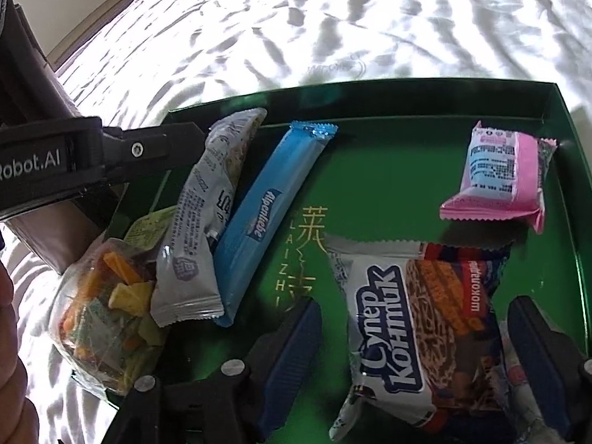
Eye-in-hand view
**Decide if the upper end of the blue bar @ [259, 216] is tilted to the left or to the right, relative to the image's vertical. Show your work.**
Ends: upper [315, 113]; lower [215, 323]
Result: To the right.

